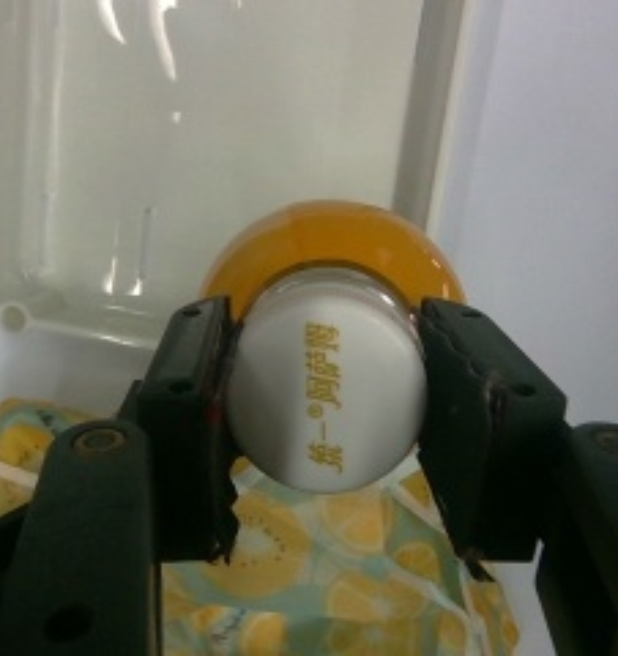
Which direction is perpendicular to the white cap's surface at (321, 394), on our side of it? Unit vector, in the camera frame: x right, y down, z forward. x=-0.01, y=0.19, z=-0.98
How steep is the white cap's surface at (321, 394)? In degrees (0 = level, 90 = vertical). 3°
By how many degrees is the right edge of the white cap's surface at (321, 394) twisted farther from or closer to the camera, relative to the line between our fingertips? 4° closer
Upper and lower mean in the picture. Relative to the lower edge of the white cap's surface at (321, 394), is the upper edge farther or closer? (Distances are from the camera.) closer
